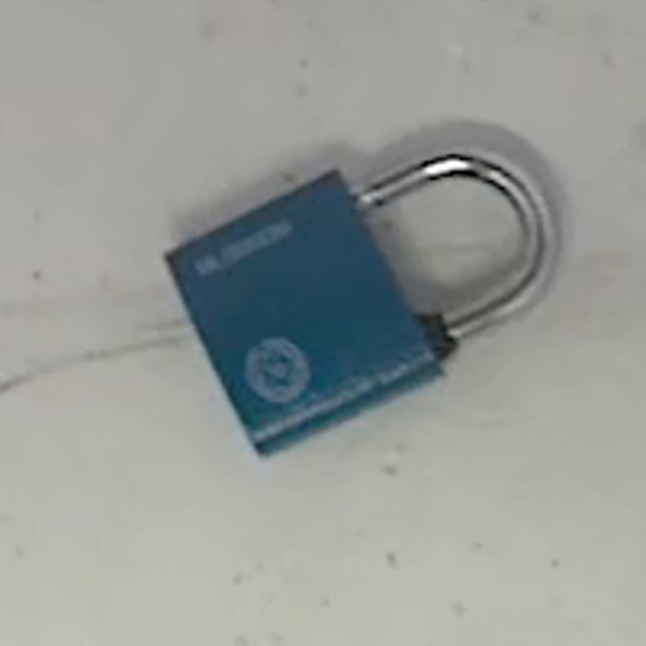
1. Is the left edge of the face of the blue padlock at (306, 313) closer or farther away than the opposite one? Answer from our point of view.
farther away
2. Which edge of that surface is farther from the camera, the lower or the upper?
upper
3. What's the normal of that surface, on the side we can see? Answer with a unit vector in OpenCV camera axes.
(-0.15, -0.20, -0.97)
